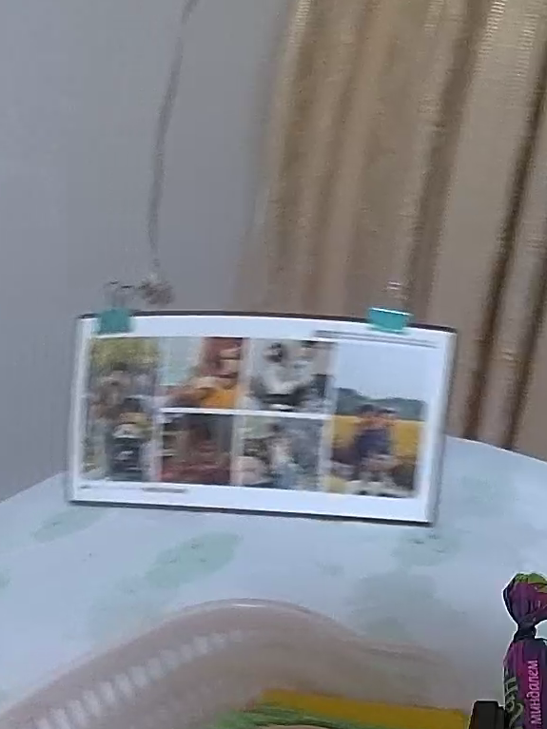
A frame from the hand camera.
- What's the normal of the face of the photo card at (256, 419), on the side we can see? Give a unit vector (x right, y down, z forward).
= x=-0.18, y=-0.07, z=-0.98
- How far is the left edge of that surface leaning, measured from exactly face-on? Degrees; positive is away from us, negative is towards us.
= 12
